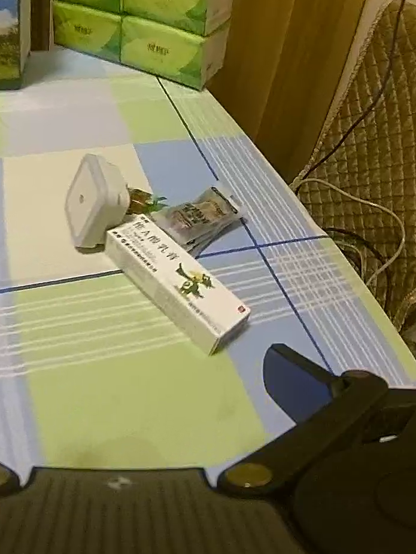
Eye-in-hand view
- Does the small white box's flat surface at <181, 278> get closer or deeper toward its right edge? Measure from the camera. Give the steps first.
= Normal (right, down, forward): [0.23, -0.61, -0.76]
Result: deeper
